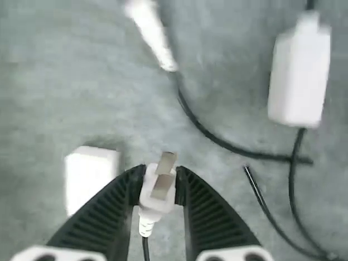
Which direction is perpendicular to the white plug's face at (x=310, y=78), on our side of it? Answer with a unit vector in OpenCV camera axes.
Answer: [-0.11, 0.26, -0.96]
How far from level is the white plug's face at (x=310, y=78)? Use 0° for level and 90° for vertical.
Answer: 5°
